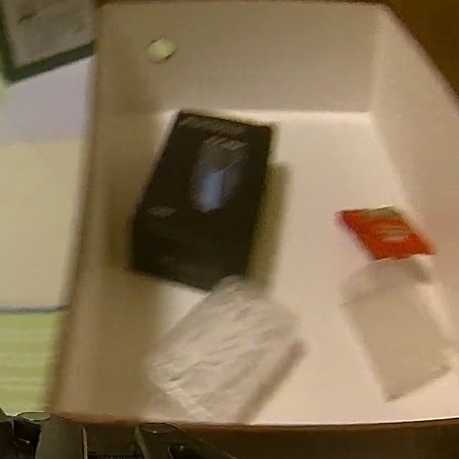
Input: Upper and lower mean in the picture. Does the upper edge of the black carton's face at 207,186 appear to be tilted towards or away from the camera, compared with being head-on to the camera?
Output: Away from the camera
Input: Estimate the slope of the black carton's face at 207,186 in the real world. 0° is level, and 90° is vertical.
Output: 1°
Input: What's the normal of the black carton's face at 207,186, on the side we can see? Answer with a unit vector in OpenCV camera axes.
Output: (0.12, -0.68, -0.72)
